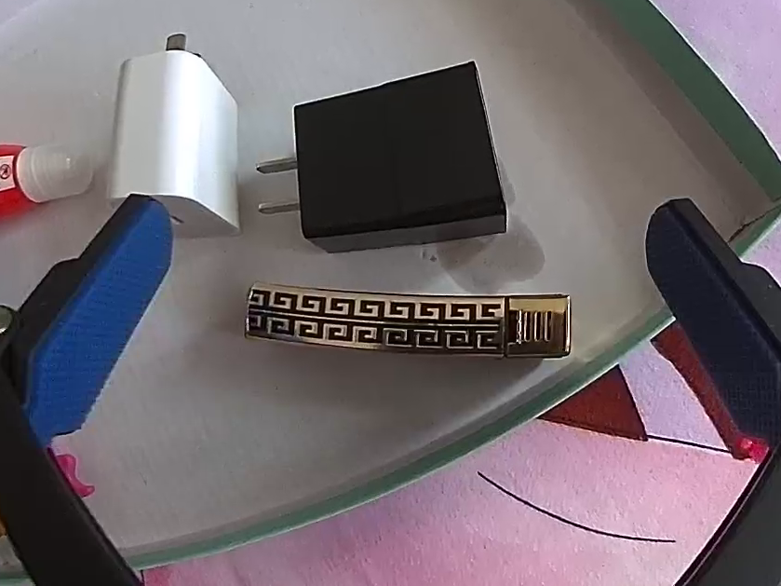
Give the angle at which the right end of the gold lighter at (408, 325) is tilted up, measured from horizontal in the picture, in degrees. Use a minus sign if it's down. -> -3
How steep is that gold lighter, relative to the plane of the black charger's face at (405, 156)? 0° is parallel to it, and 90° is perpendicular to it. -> 4 degrees
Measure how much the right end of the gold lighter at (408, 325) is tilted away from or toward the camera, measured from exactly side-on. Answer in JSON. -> {"direction": "toward", "degrees": 7}
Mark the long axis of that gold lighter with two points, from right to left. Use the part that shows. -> (572, 327) and (245, 308)
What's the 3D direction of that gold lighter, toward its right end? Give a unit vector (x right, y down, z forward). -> x=0.99, y=0.06, z=-0.14
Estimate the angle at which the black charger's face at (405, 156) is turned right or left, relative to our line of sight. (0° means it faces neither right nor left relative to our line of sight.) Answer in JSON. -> {"direction": "left", "degrees": 11}
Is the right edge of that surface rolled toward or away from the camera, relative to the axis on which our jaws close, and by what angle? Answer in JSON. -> {"direction": "toward", "degrees": 11}
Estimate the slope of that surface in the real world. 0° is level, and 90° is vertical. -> 6 degrees
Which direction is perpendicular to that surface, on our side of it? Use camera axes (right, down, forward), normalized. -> x=-0.20, y=-0.04, z=-0.98
